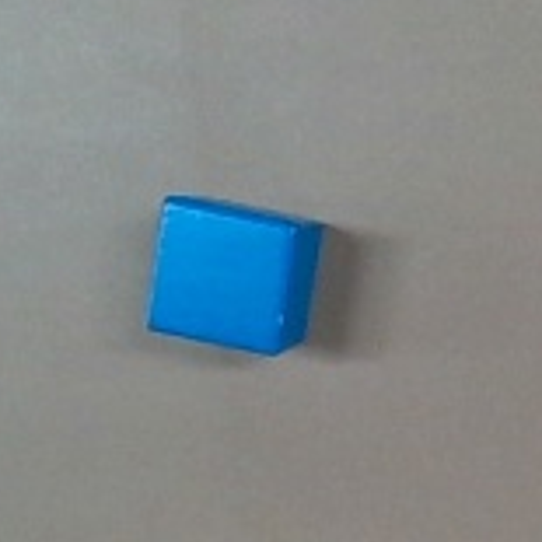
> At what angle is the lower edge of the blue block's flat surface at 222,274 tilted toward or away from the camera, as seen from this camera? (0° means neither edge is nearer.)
away from the camera by 3°
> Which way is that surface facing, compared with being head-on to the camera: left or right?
left
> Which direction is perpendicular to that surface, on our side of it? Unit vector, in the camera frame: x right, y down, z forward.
[-0.29, 0.05, -0.96]
